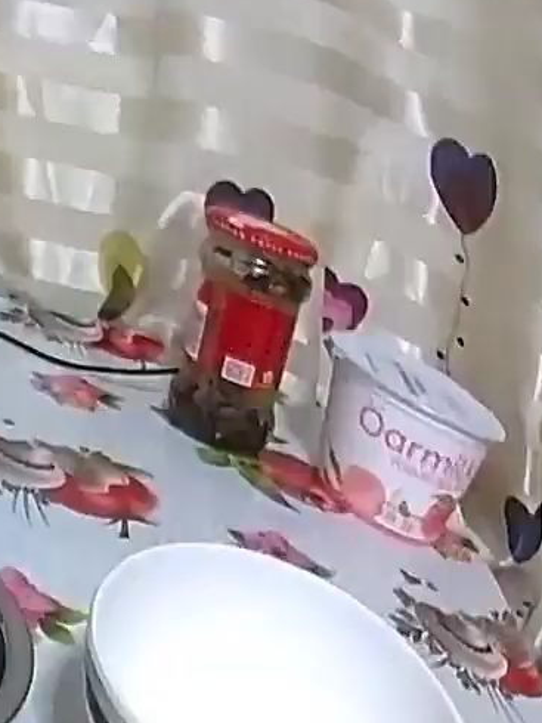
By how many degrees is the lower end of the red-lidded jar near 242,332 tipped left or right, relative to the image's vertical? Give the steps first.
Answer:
Ends: lower 214,446; upper 264,218
Result: Left by 12°
